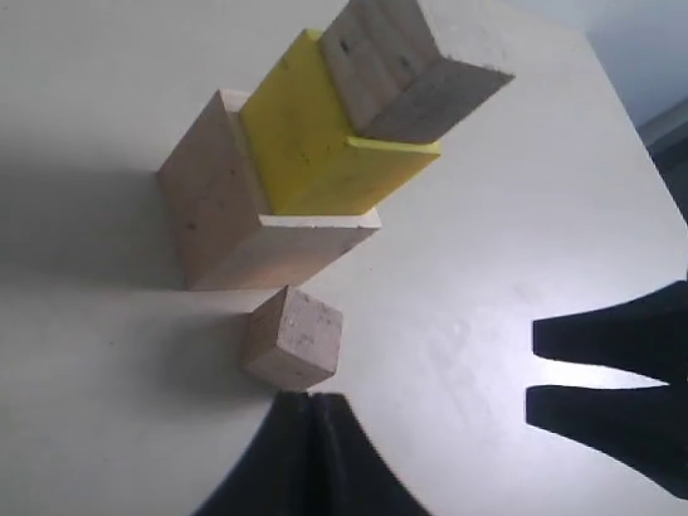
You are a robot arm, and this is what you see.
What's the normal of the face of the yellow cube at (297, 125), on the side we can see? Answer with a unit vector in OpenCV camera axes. x=-0.73, y=0.04, z=-0.68
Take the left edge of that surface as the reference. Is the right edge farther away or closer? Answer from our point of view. Closer.
